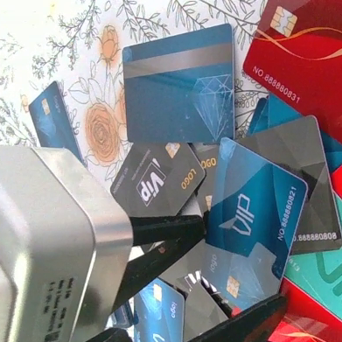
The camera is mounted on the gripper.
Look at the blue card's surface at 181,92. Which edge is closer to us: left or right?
right
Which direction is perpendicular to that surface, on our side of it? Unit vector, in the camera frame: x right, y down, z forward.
x=-0.79, y=0.09, z=-0.61
